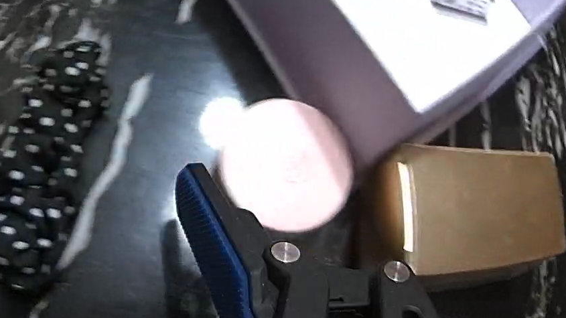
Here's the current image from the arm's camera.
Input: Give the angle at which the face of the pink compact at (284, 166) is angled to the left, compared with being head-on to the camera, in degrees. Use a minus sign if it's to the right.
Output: -17
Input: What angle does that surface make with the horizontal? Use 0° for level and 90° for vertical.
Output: 1 degree
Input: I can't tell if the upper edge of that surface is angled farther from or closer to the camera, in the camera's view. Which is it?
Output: farther
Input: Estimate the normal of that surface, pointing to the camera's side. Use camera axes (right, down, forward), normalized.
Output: (0.28, -0.37, -0.89)
